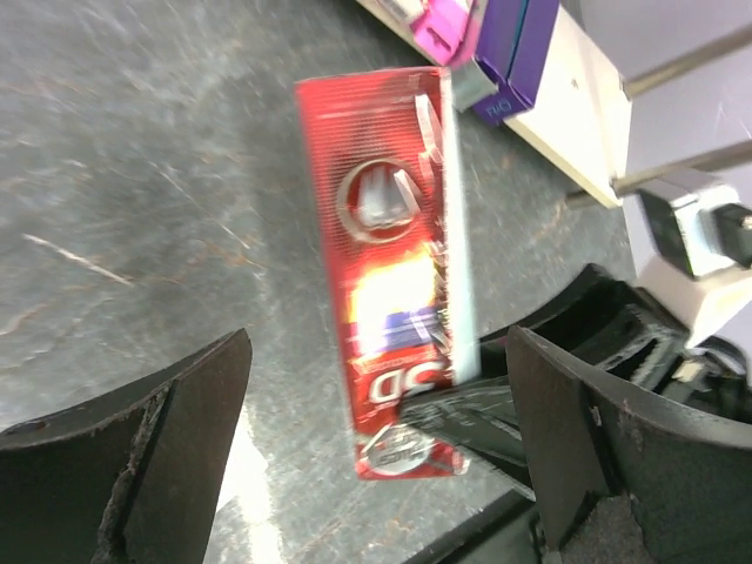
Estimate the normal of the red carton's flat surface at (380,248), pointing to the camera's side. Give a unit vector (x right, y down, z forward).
[0.01, 0.38, -0.92]

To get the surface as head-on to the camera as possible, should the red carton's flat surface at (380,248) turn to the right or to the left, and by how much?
Turn it 1° left.

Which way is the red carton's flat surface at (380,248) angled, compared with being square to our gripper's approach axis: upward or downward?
Up.

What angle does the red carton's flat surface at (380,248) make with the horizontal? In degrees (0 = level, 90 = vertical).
44°.

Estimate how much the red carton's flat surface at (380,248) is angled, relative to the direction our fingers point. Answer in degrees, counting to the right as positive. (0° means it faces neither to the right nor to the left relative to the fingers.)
2

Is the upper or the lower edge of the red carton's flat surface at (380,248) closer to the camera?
Upper.

